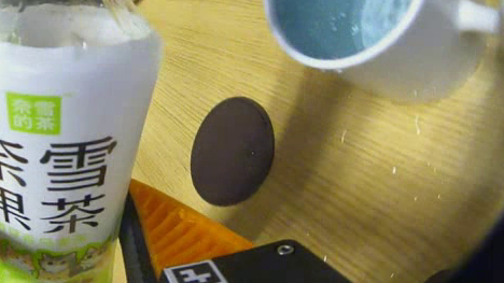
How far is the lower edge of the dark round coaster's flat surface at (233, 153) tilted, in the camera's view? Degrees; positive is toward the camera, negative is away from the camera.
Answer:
7
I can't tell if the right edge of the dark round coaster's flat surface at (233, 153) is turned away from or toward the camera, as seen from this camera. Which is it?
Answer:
Toward.
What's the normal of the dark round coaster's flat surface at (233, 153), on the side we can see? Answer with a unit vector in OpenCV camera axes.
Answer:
(-0.69, -0.09, -0.71)
